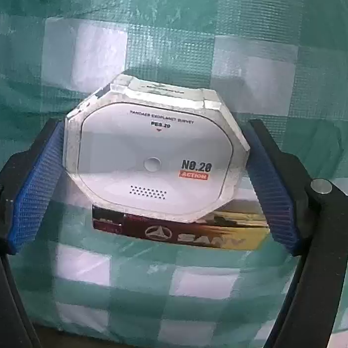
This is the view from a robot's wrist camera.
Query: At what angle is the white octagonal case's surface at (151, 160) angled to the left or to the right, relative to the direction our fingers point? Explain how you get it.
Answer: Normal (right, down, forward): (-0.01, 0.51, -0.86)
Fingers: (-0.06, -0.63, 0.78)
Result: left by 4°
